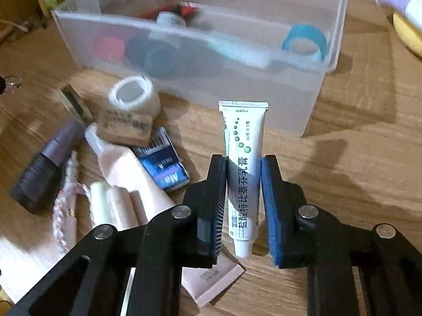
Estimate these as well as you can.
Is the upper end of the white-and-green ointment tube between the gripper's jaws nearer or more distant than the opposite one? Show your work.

Ends: upper x=243, y=101; lower x=243, y=258
Axis, lower to upper (right, down, forward): x=-0.01, y=-0.99, z=-0.15
Result: Nearer

